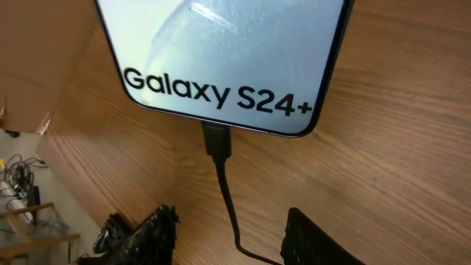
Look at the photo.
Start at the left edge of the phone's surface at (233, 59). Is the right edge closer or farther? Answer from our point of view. Closer.
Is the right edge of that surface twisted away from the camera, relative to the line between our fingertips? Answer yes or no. No.
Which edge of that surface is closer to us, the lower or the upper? The upper edge.
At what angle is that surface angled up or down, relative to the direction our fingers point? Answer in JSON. {"direction": "down", "degrees": 14}
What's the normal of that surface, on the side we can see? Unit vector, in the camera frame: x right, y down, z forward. (-0.23, 0.61, -0.76)
